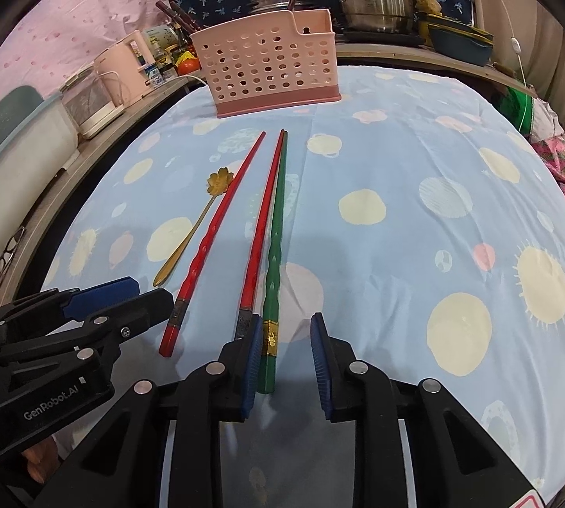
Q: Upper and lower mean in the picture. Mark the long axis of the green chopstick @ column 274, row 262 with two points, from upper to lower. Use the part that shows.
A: column 285, row 131 and column 266, row 393
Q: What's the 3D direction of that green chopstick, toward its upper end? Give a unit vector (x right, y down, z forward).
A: (0.04, -0.83, 0.56)
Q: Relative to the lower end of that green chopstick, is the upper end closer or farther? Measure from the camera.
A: farther
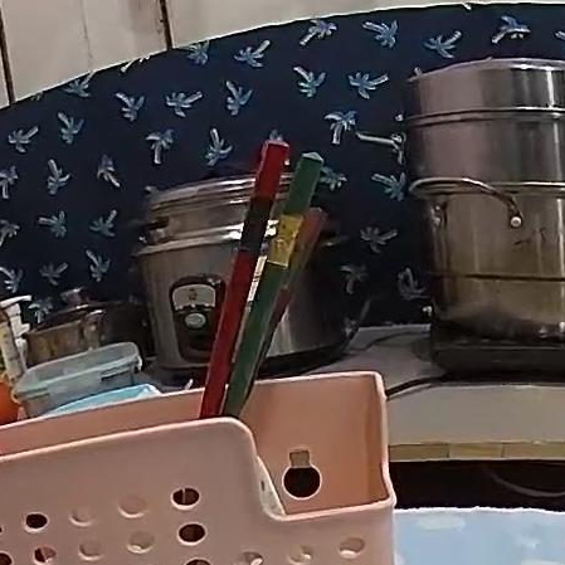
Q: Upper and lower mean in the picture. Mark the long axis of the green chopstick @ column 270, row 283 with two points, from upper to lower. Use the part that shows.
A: column 313, row 153 and column 231, row 416
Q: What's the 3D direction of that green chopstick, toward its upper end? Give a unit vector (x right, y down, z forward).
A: (0.26, -0.94, -0.20)
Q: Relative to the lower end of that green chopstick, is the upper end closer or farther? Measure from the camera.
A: closer
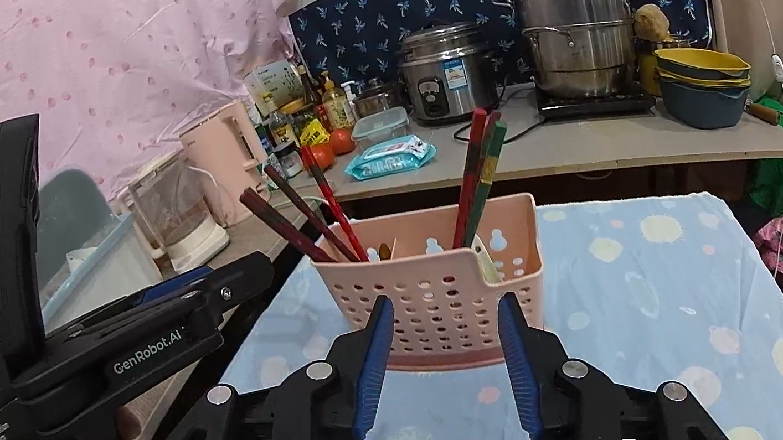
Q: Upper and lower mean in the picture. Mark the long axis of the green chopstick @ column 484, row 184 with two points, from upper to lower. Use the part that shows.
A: column 502, row 121 and column 465, row 248
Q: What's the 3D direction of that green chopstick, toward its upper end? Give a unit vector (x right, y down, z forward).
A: (0.06, -0.75, -0.66)
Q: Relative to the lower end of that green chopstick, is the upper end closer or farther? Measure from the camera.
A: closer
